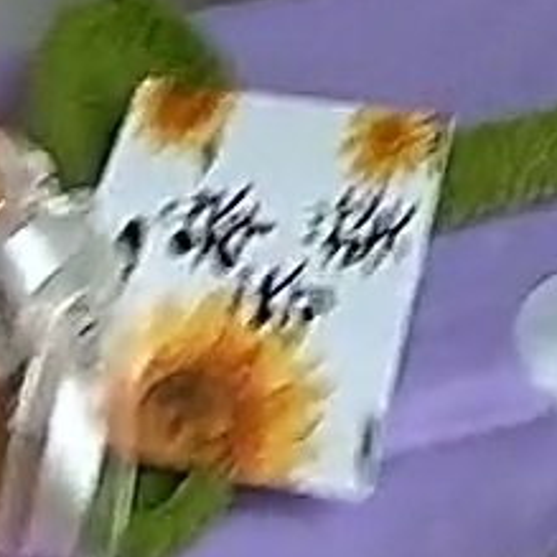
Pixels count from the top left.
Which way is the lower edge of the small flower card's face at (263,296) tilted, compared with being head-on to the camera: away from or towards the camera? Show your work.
Normal (right, down, forward): (-0.19, -0.54, -0.82)
Result: towards
